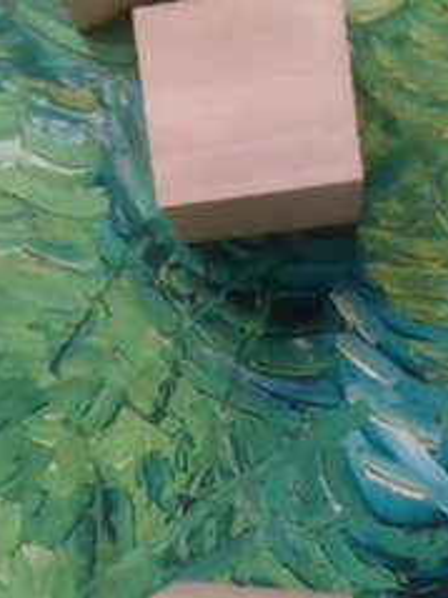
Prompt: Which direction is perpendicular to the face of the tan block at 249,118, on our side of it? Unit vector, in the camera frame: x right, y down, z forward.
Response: x=-0.09, y=-0.14, z=-0.99

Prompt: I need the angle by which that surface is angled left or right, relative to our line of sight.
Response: 4° left

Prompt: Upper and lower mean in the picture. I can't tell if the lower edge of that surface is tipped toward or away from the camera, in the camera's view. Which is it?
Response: toward the camera

